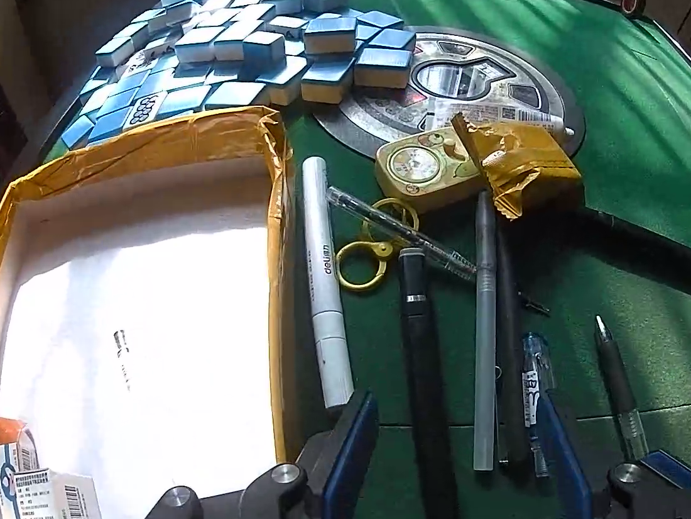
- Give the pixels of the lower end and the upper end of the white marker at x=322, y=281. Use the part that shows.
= x=341, y=405 and x=313, y=156
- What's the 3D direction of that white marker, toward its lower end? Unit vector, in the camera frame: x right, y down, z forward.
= (0.12, 0.83, -0.54)
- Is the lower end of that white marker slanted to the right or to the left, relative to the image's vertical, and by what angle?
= 6° to the right
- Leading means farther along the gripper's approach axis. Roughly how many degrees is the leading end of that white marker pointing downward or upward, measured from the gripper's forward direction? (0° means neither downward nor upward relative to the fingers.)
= 50° upward
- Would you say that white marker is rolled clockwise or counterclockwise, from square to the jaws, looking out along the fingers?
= Counterclockwise
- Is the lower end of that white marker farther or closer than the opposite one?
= Closer
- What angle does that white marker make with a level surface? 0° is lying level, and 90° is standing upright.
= 0°
